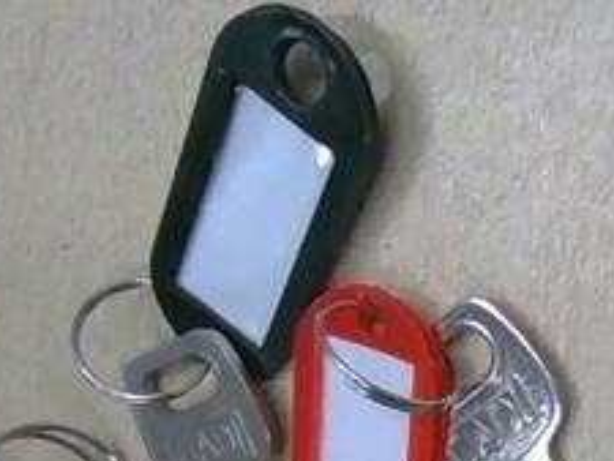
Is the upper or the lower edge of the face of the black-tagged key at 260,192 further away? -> Lower.
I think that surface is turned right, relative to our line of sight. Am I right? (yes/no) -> No.
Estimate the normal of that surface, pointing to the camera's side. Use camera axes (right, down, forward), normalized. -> x=-0.61, y=0.16, z=-0.78
